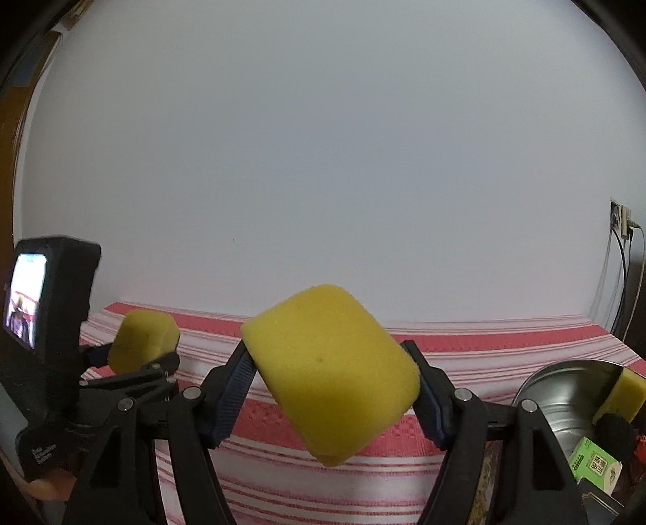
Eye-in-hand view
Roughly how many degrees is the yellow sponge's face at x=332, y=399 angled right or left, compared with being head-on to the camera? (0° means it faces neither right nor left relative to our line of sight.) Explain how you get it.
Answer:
Normal (right, down, forward): [-0.09, -0.42, -0.90]
Result: 3° left
